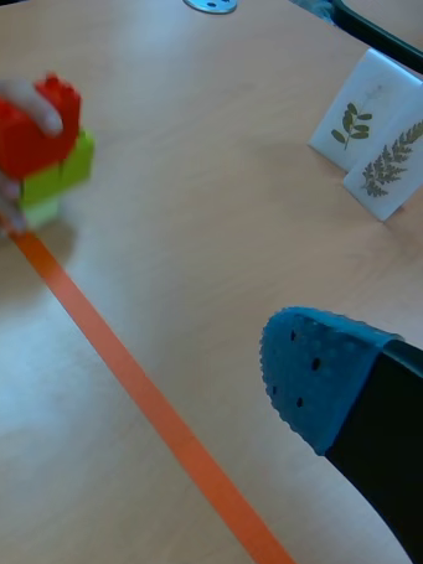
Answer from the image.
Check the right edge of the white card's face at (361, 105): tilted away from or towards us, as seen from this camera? towards
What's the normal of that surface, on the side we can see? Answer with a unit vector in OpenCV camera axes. x=-0.70, y=0.25, z=-0.66
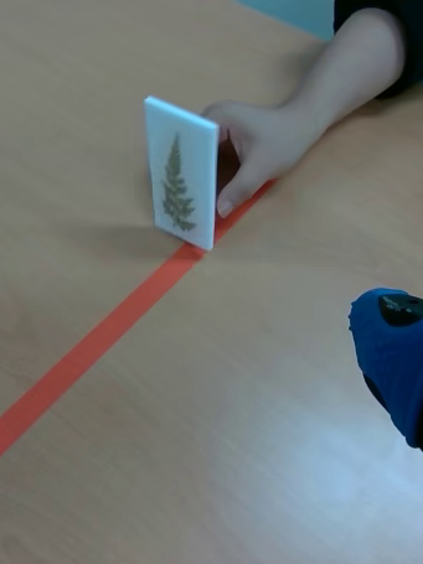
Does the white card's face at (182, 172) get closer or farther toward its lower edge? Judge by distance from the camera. farther
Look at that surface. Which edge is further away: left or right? left
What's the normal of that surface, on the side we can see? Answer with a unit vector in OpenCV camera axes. x=-0.48, y=0.66, z=-0.58
